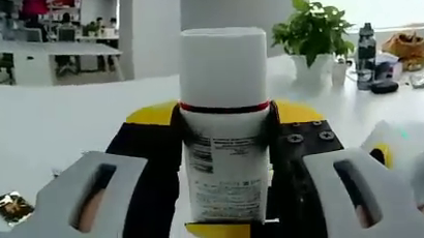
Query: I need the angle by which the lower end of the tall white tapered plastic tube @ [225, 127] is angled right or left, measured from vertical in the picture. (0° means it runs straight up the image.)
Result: 5° right
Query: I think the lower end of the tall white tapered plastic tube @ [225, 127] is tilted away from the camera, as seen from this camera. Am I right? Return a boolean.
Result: True
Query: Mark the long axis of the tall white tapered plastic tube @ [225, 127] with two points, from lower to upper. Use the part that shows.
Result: [234, 223] and [217, 28]
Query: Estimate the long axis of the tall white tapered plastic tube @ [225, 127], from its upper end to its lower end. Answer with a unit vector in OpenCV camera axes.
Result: (0.08, 0.96, 0.26)
